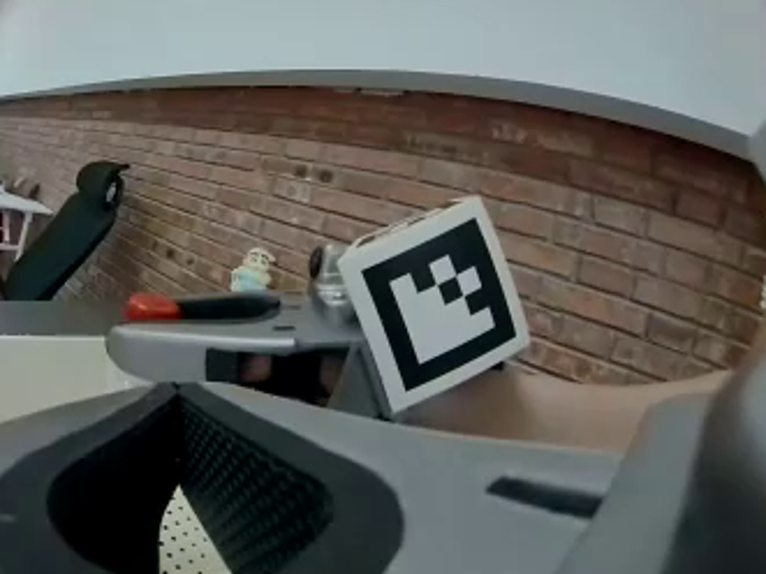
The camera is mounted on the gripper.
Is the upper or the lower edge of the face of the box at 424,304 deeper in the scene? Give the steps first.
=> Normal (right, down, forward): (0.28, 0.12, -0.95)
Result: the lower edge
